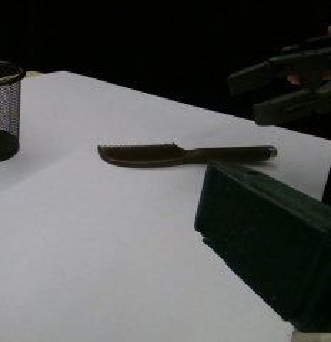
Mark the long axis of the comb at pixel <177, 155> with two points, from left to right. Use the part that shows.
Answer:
<97, 156> and <277, 154>
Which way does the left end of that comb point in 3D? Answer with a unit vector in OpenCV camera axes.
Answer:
[-0.90, 0.01, -0.43]
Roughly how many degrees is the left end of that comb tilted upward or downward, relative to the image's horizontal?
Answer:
1 degree down
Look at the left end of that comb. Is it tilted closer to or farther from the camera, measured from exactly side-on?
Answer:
closer
